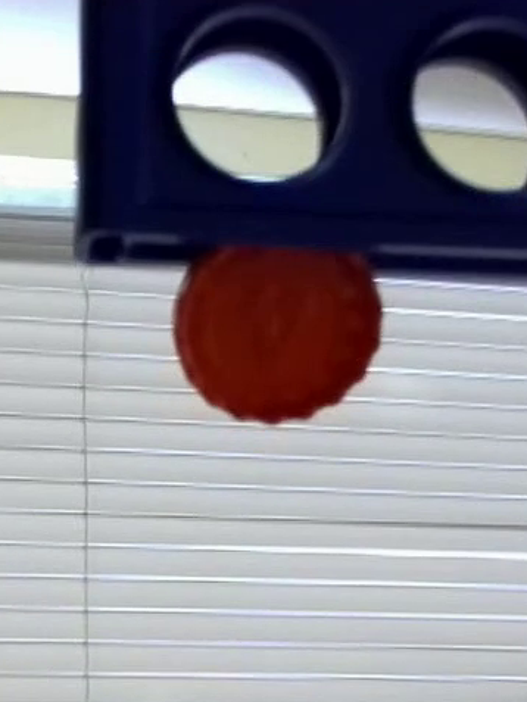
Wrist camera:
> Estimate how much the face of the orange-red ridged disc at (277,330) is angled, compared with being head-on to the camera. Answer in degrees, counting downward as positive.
-4
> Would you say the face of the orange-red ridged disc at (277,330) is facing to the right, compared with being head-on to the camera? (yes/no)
yes
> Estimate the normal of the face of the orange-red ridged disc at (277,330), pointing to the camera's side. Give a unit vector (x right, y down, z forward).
x=0.24, y=-0.05, z=-0.97
